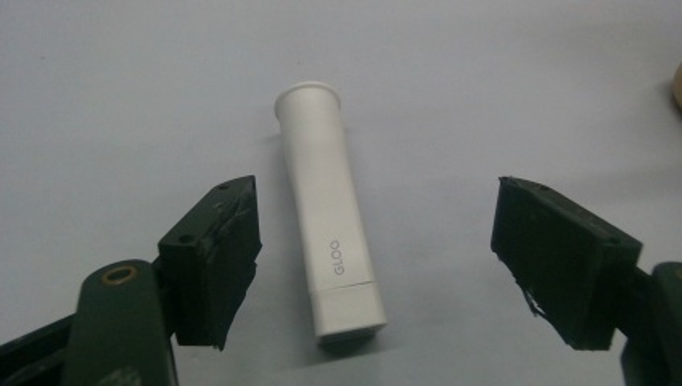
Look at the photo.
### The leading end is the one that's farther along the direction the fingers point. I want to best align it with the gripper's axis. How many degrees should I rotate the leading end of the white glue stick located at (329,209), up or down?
turn it 44 deg down

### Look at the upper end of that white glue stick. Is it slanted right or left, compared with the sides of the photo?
left

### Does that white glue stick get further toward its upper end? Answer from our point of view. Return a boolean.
true

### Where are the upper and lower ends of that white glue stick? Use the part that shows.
(305,82) and (354,339)

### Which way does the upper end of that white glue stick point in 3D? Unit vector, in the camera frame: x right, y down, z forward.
[-0.18, -0.86, 0.47]

